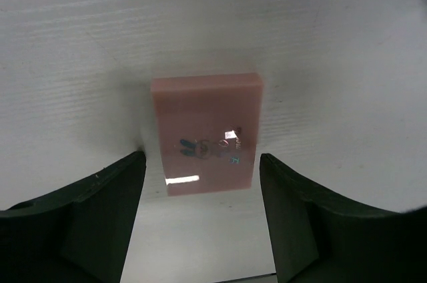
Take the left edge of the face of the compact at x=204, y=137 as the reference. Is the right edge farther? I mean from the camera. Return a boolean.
true
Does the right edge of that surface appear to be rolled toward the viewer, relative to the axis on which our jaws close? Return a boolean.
false
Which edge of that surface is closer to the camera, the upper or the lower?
the upper edge
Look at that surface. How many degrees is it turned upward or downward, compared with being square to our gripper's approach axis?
16 degrees upward
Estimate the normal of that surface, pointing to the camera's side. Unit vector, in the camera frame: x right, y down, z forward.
x=0.16, y=0.60, z=-0.78
